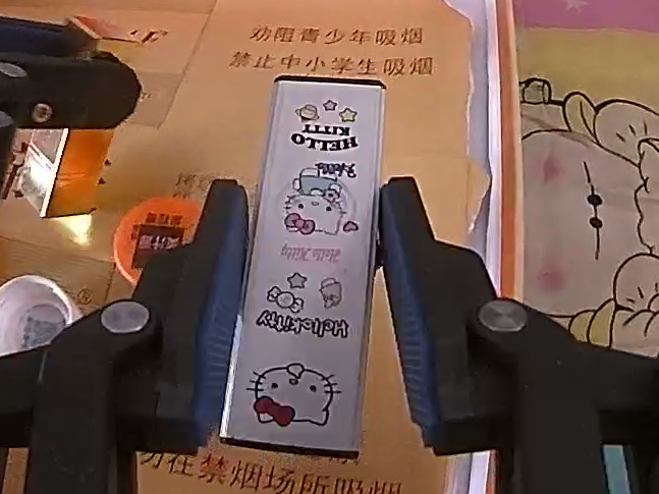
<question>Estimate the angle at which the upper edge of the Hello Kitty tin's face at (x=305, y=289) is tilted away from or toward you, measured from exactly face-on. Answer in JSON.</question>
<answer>{"direction": "away", "degrees": 13}</answer>
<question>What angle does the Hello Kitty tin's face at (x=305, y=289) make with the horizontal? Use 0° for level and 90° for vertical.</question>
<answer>8°</answer>
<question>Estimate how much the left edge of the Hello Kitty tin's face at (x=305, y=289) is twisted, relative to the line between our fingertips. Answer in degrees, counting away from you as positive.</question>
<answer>4</answer>
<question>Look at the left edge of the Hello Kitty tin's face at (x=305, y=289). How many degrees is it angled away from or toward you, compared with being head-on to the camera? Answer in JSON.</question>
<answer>{"direction": "away", "degrees": 5}</answer>
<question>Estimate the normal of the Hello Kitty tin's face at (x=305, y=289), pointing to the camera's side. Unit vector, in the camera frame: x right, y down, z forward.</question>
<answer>(-0.04, -0.30, -0.95)</answer>
